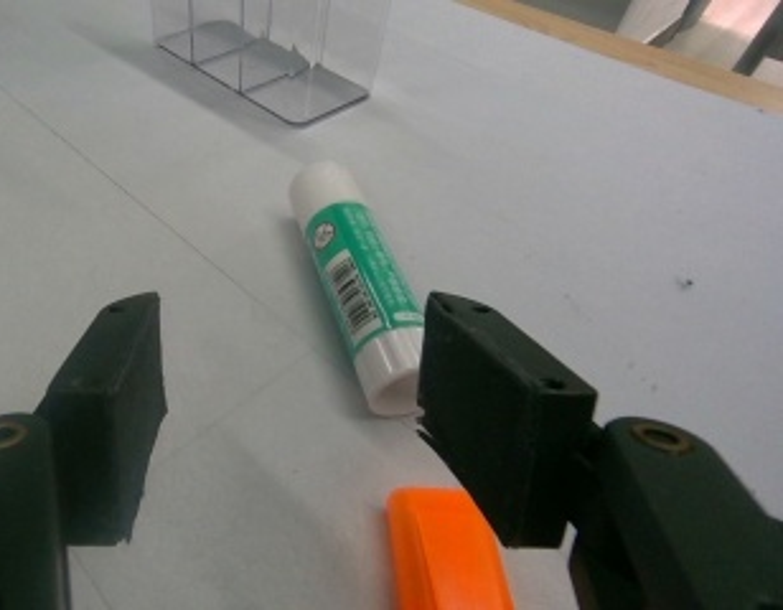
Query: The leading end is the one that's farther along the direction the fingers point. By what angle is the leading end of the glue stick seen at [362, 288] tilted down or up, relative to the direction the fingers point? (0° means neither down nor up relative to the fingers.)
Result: Up by 32 degrees.
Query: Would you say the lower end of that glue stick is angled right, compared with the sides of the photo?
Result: Yes.
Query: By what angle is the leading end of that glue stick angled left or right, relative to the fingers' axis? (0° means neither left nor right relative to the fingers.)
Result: Left by 11 degrees.
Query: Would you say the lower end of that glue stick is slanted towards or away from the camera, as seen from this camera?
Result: Towards.
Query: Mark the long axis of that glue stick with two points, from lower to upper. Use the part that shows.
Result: [412, 414] and [313, 164]
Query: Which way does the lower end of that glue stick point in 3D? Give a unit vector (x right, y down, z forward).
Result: x=0.32, y=0.76, z=-0.57
